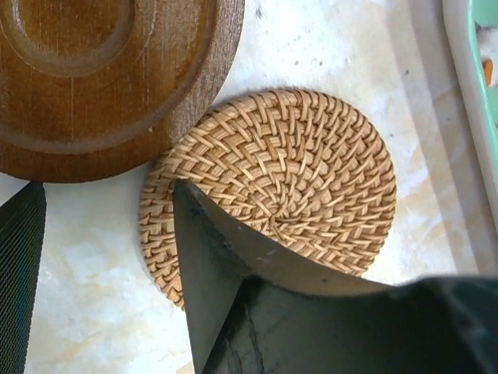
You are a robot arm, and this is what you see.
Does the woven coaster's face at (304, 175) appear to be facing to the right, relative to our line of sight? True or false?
true
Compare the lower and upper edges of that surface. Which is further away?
lower
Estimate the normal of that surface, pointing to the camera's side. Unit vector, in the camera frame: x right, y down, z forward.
(0.41, 0.37, -0.84)
